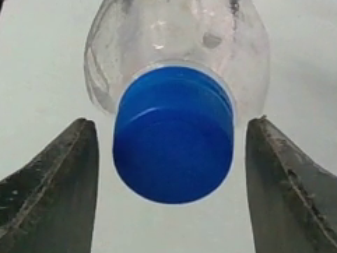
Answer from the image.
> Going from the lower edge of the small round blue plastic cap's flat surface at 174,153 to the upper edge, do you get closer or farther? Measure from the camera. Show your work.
Normal (right, down, forward): [-0.01, 0.45, -0.89]
Result: closer
